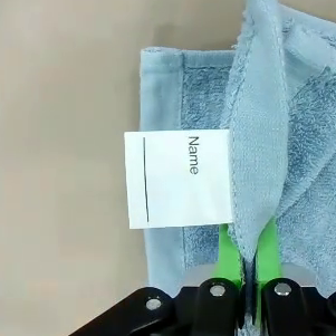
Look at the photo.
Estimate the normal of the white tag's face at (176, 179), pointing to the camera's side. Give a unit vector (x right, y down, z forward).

x=0.04, y=0.07, z=-1.00

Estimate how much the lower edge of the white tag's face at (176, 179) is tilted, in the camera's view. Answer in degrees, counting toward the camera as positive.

-6

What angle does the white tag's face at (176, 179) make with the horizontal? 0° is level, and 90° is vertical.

17°.

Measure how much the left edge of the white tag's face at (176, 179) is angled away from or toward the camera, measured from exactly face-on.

Toward by 4°.

